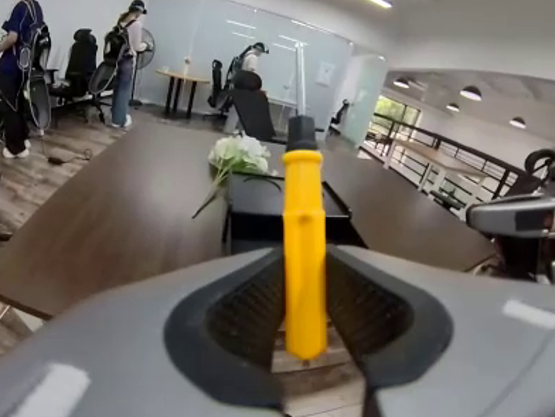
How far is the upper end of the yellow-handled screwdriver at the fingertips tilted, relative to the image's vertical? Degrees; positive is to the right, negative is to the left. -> -1
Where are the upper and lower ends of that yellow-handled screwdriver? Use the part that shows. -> (302, 116) and (305, 360)
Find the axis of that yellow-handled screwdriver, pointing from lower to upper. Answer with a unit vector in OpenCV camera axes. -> [0.01, -1.00, 0.03]
